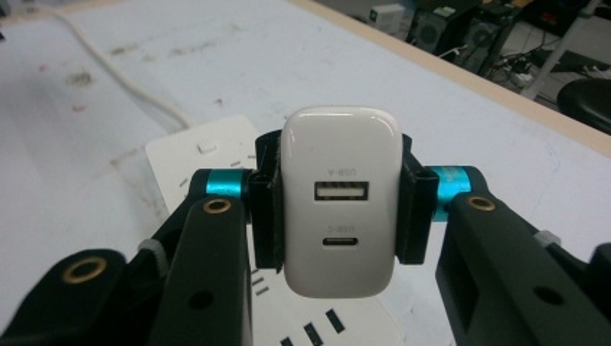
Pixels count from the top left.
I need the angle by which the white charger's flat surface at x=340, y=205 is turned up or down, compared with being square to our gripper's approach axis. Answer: Up by 6 degrees
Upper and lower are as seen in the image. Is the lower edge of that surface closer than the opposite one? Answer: No
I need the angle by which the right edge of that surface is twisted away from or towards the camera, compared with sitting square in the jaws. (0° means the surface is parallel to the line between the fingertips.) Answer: Towards the camera by 2 degrees
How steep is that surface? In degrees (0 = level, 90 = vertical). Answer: 53 degrees
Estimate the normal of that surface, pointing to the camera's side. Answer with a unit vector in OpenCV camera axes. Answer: [-0.02, 0.20, -0.98]
